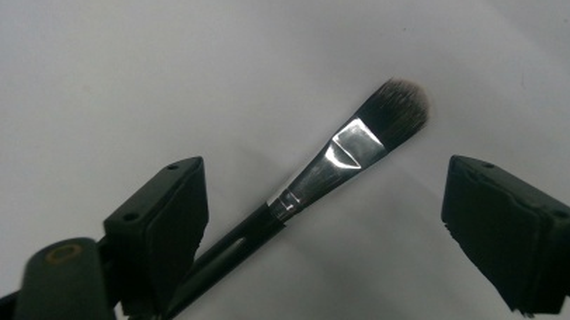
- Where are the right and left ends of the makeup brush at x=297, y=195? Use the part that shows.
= x=422, y=90 and x=161, y=309
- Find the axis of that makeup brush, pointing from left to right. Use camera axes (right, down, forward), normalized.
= x=0.76, y=-0.65, z=-0.11
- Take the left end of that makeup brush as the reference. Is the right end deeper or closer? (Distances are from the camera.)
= closer
